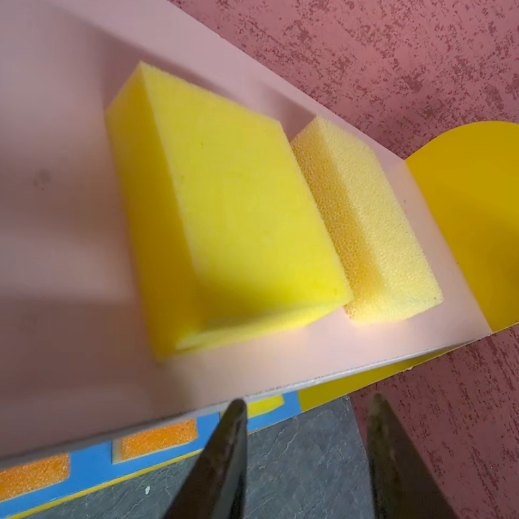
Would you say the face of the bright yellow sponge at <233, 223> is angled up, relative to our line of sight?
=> Yes.
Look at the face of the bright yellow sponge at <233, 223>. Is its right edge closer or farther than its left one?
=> Farther.
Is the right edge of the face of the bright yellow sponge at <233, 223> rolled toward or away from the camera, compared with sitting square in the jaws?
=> Away.
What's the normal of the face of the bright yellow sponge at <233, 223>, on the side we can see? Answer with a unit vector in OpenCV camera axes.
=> [0.64, -0.43, -0.64]
